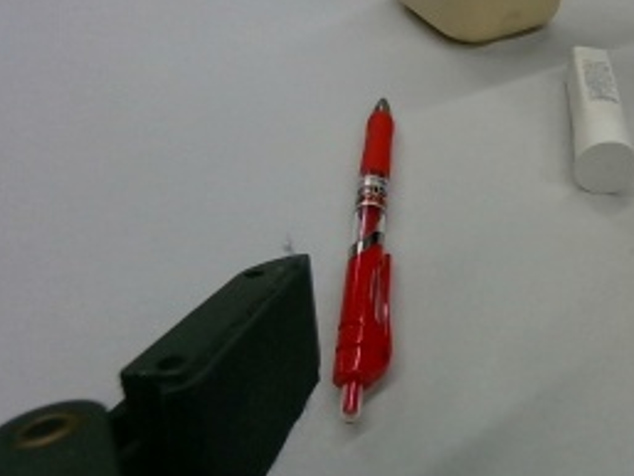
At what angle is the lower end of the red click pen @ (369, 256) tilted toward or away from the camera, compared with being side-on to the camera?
43° toward the camera
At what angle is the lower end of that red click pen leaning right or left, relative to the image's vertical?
4° left
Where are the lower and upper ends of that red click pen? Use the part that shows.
(357, 418) and (381, 99)
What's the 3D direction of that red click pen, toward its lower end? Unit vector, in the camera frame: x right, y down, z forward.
[-0.12, 0.75, -0.65]
